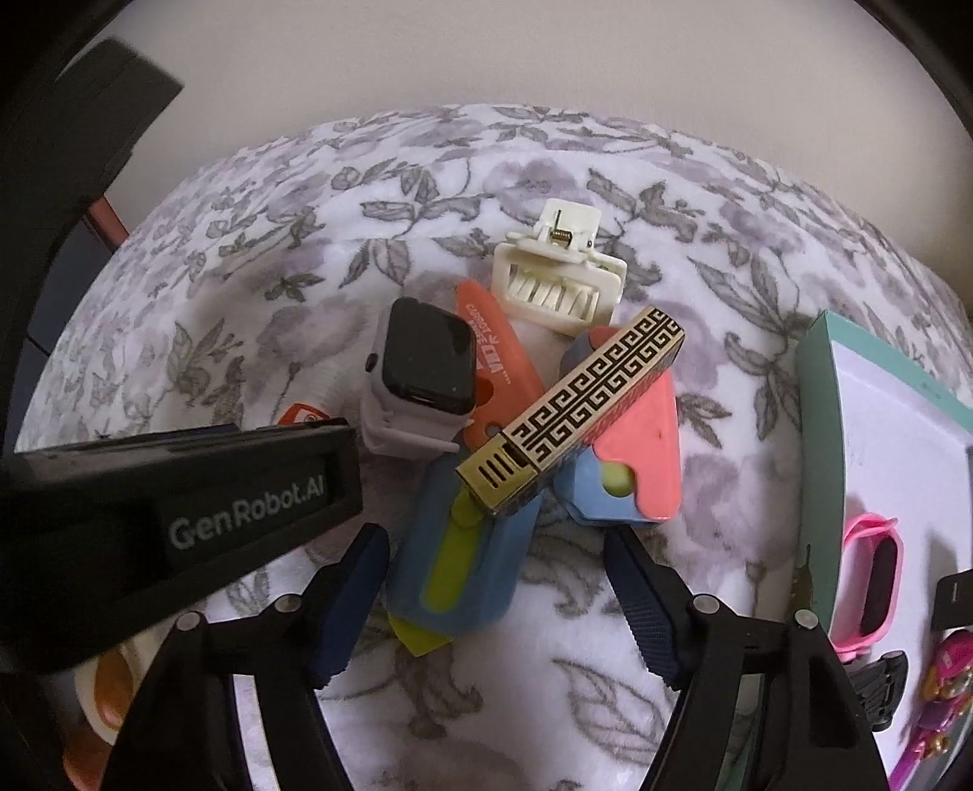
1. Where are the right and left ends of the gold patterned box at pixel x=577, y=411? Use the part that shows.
x=675, y=321 and x=476, y=499
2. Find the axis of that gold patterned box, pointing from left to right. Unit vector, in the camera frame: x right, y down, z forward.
x=0.76, y=-0.61, z=0.21
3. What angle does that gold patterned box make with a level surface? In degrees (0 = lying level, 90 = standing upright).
1 deg
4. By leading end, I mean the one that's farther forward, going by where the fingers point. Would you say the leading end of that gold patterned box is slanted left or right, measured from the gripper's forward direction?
Right
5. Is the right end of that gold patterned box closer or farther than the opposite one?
Farther
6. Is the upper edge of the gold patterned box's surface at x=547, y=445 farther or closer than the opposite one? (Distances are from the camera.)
Farther
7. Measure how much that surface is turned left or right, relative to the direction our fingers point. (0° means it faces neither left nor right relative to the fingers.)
Left by 3 deg
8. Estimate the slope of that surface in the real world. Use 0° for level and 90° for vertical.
6 deg
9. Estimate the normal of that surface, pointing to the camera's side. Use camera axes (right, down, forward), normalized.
x=-0.06, y=-0.40, z=-0.92
